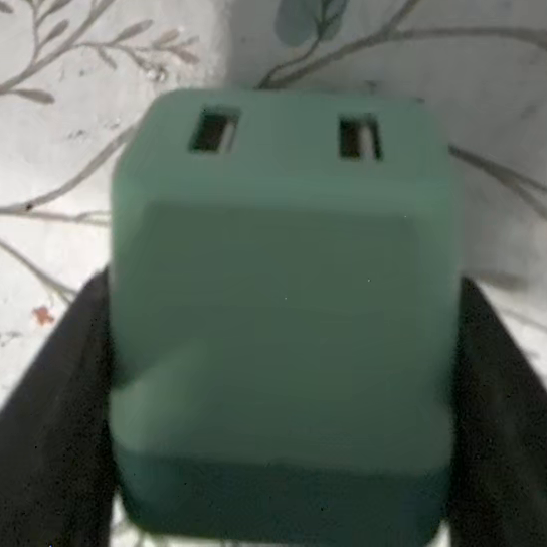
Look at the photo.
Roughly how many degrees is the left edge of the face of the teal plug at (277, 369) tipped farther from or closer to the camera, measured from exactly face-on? farther by 6 degrees
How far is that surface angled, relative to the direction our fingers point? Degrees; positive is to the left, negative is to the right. 6
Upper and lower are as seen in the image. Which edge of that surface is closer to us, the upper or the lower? upper
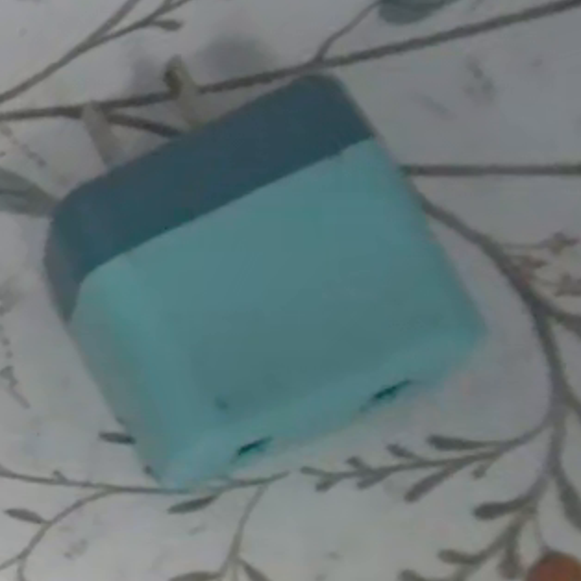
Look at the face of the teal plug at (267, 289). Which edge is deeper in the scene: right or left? right
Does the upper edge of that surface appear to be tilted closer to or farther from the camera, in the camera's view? farther
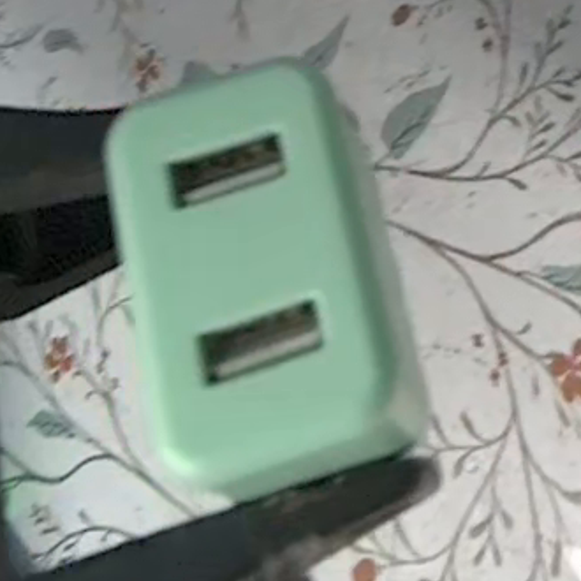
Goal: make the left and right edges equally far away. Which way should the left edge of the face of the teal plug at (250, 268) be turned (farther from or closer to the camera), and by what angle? turn it closer to the camera by 12 degrees
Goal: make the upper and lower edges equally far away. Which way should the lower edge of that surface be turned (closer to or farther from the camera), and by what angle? turn it farther from the camera by 10 degrees
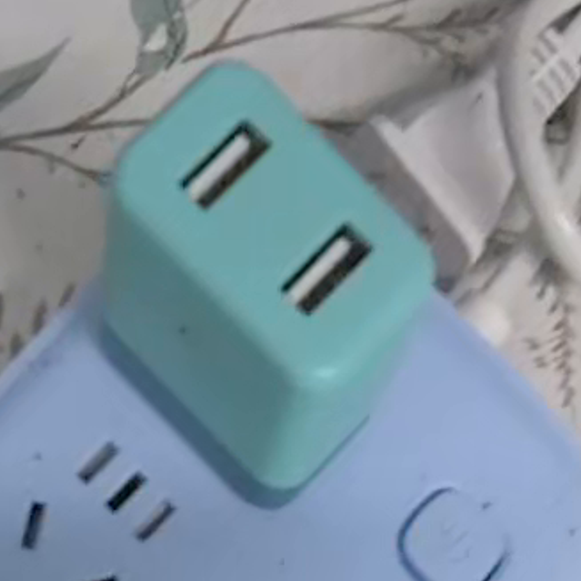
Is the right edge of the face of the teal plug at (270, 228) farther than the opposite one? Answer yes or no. yes
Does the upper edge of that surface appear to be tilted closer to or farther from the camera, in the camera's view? farther
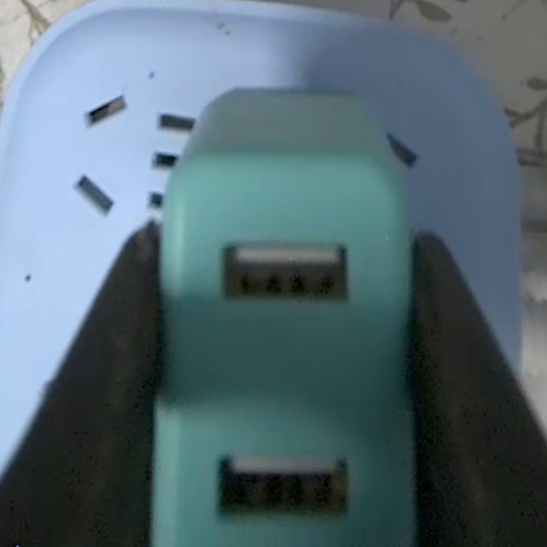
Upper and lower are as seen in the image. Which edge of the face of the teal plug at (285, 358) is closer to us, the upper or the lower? upper
